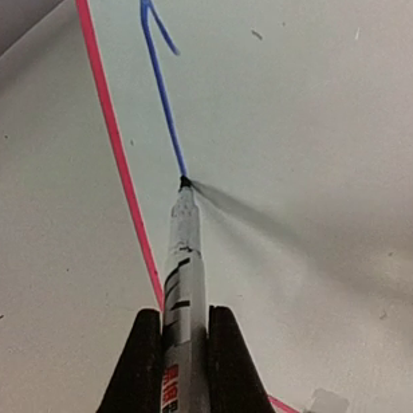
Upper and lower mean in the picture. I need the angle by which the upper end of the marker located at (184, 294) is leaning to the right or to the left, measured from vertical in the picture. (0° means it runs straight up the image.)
0°.
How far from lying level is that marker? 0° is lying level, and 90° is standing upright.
28°.
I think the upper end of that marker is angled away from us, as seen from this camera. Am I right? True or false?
True.
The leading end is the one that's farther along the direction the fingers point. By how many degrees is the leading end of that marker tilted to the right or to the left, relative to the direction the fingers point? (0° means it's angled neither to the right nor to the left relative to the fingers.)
0°.
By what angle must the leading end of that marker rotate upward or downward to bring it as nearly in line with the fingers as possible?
Turn it 10° upward.
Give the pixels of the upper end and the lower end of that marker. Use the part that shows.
(185, 176) and (184, 412)
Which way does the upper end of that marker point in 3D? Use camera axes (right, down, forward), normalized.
x=-0.04, y=-0.51, z=0.86
